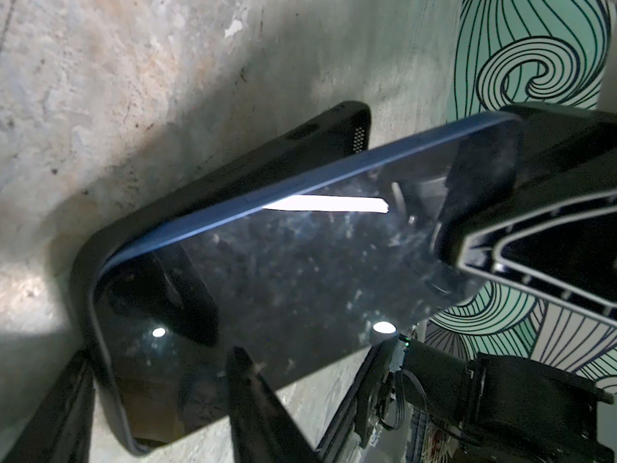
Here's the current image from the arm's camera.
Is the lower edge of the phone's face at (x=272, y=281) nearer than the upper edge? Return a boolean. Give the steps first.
Normal (right, down, forward): [0.61, 0.41, -0.68]
Result: false
